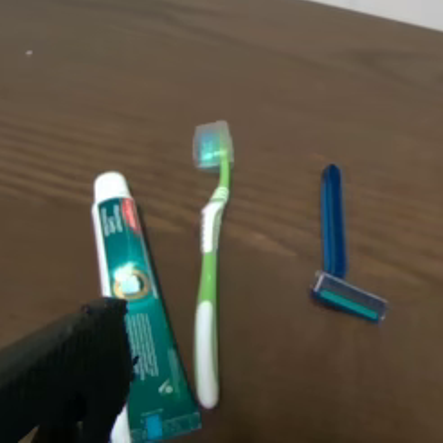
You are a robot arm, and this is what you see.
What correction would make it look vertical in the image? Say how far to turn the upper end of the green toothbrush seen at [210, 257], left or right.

turn it left by 4°

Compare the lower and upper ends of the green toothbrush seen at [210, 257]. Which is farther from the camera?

the upper end

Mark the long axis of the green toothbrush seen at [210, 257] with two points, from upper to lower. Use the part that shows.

[220, 121] and [200, 408]

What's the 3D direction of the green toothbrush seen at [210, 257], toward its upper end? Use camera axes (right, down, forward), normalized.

[0.02, -0.70, 0.71]

